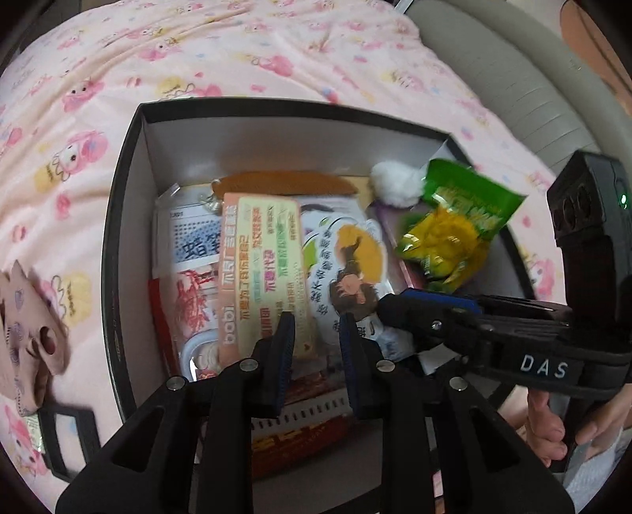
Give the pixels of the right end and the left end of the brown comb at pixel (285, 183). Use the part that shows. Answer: (357, 188) and (212, 182)
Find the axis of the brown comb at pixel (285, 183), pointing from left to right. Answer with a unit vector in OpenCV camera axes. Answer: x=0.93, y=-0.05, z=0.37
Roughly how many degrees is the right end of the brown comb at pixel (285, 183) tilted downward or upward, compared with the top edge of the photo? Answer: 2° downward
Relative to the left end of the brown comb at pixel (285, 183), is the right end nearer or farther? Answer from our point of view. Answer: farther
